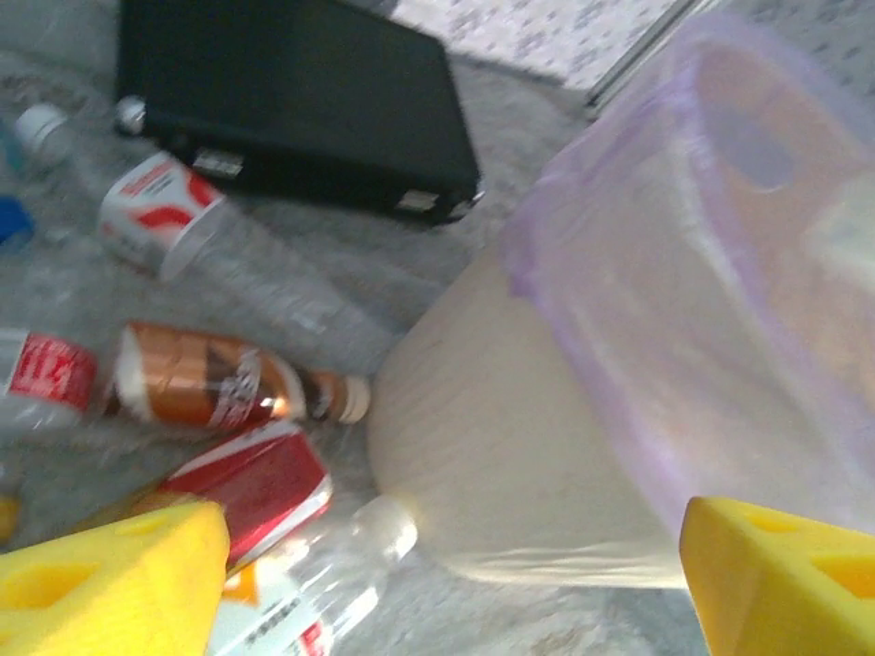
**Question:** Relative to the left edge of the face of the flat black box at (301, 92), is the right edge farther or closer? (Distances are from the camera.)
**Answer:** farther

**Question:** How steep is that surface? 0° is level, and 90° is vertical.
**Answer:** 0°

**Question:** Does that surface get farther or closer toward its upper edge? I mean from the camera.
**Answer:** farther

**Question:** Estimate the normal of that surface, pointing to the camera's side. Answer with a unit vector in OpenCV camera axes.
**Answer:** x=0.50, y=-0.40, z=-0.77

